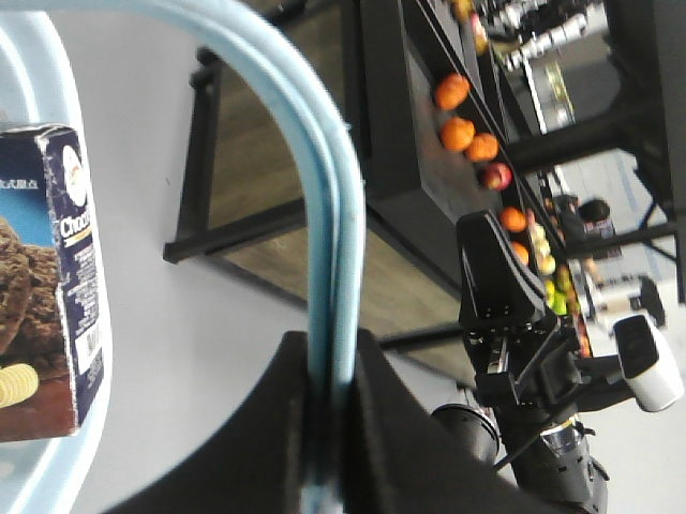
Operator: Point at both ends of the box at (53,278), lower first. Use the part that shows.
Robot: (59,436) and (48,124)
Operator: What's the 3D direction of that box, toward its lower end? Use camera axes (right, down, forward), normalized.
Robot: (-0.07, 0.97, 0.23)
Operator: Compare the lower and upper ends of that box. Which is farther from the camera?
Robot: Lower.
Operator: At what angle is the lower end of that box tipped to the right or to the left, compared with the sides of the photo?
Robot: Right by 2°.
